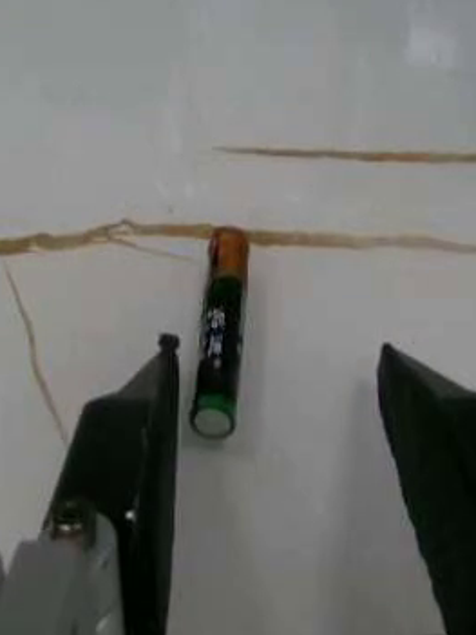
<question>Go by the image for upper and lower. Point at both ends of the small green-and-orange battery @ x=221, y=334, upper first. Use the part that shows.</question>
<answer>x=232, y=228 and x=211, y=439</answer>
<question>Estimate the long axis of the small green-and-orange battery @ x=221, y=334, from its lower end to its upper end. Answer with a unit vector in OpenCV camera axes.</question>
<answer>x=0.08, y=-0.73, z=0.68</answer>
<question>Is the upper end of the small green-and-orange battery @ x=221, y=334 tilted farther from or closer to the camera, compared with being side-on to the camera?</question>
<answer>Farther from the camera</answer>
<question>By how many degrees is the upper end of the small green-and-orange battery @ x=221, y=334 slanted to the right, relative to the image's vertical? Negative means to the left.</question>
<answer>6</answer>
